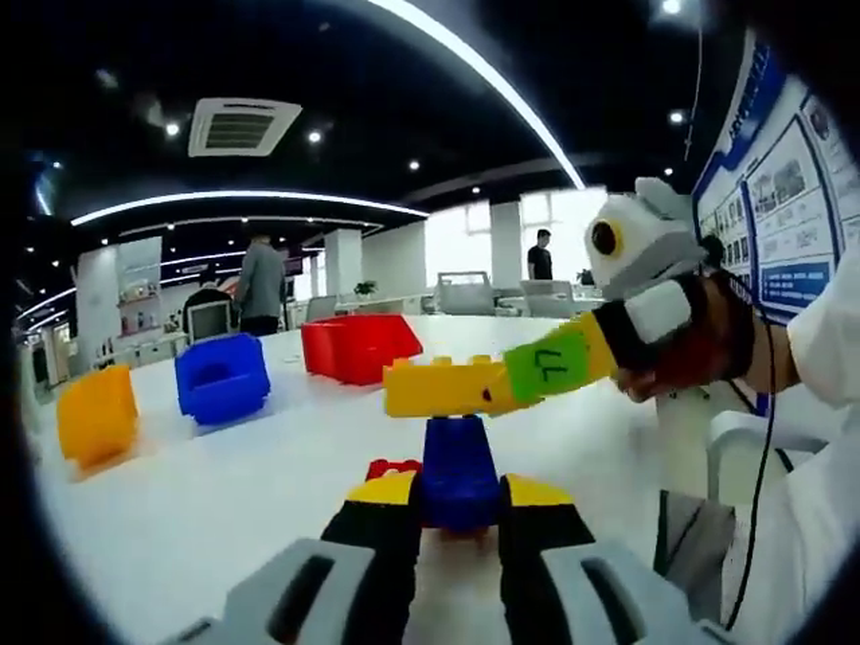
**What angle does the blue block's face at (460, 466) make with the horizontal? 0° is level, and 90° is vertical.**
8 degrees.

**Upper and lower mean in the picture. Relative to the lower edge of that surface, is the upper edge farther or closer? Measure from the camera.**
Farther.

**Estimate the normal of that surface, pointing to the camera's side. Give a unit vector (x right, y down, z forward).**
(-0.05, -0.97, -0.25)

